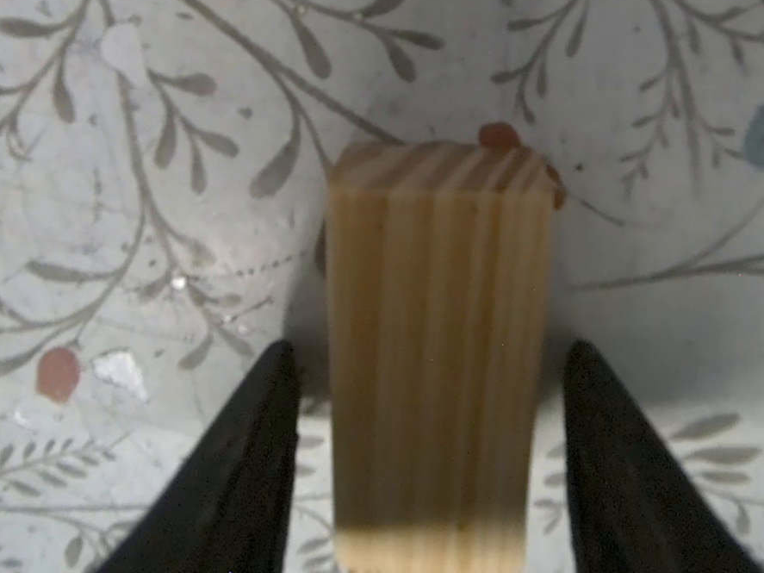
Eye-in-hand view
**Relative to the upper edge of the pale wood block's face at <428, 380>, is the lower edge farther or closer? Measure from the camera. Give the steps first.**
Normal (right, down, forward): [-0.09, 0.57, -0.81]
Result: Farther

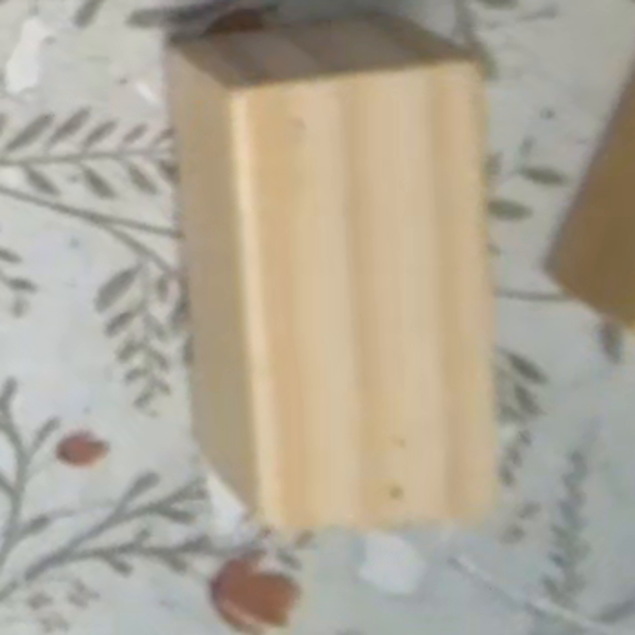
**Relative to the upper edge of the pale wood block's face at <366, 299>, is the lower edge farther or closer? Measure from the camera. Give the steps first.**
Normal (right, down, forward): [0.51, 0.49, -0.71]
Result: Farther

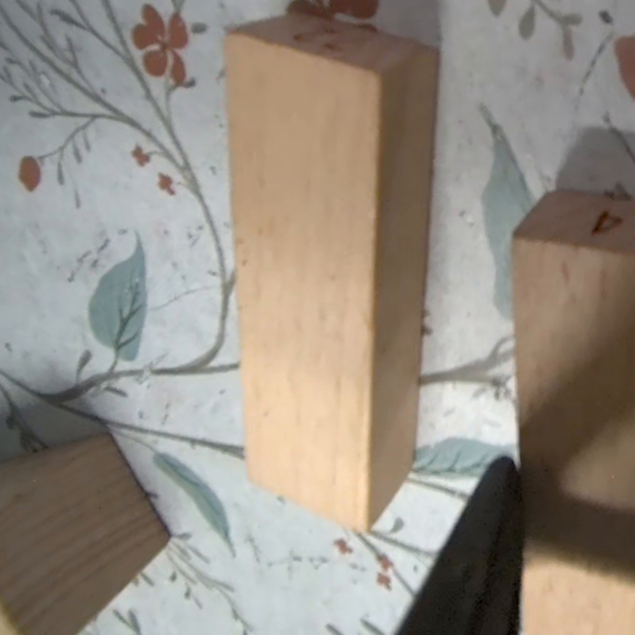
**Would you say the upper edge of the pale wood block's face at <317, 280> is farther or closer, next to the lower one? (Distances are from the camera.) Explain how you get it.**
Normal (right, down, forward): [-0.63, 0.49, -0.61]
Result: Closer

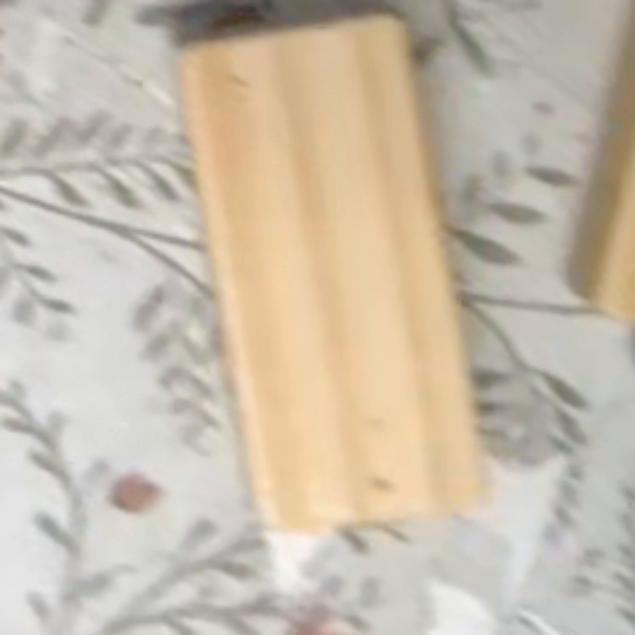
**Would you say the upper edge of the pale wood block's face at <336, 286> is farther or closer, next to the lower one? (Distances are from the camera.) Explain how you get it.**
Normal (right, down, forward): [0.15, 0.24, -0.96]
Result: Closer

